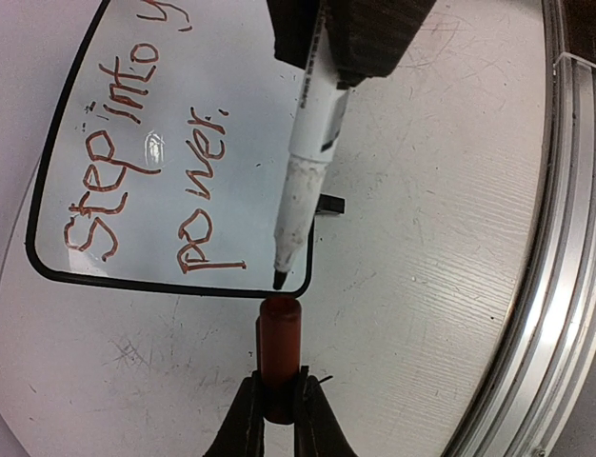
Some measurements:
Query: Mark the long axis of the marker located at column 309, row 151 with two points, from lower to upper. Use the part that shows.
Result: column 280, row 290 and column 336, row 11
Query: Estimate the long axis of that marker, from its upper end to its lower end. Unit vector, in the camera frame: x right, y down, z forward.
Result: (-0.19, 0.88, 0.44)
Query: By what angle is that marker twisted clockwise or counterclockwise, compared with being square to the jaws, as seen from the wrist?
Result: clockwise by 10 degrees
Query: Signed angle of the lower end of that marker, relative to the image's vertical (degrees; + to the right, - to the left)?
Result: -11
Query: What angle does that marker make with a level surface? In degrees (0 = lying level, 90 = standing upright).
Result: 34 degrees
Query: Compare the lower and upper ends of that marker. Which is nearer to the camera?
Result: the upper end
